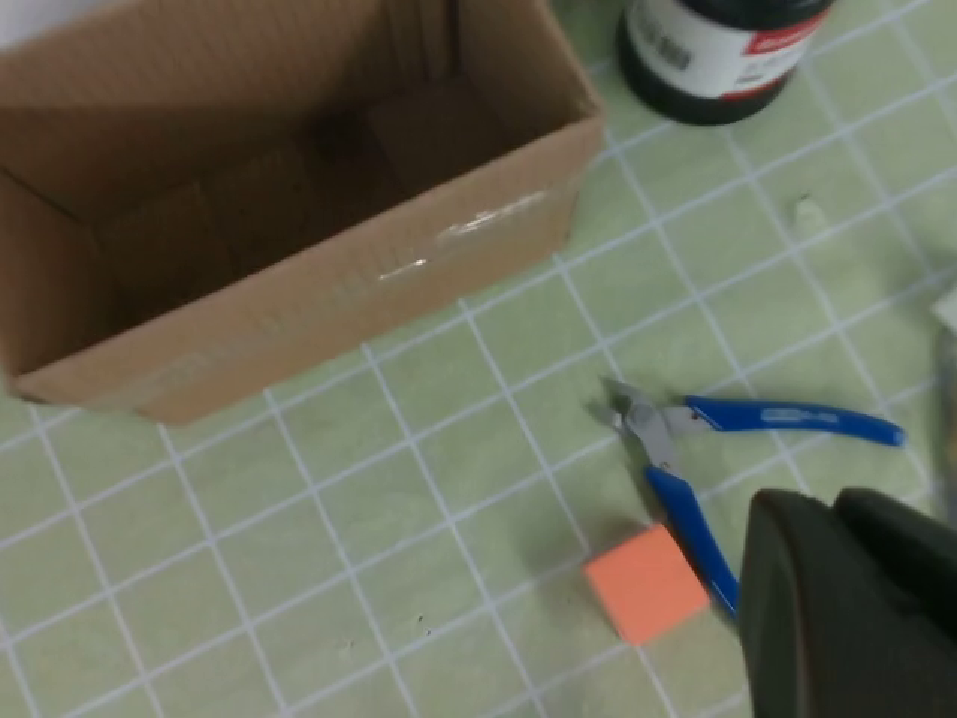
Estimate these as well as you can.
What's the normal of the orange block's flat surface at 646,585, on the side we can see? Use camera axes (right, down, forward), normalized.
x=-0.05, y=-0.16, z=-0.99

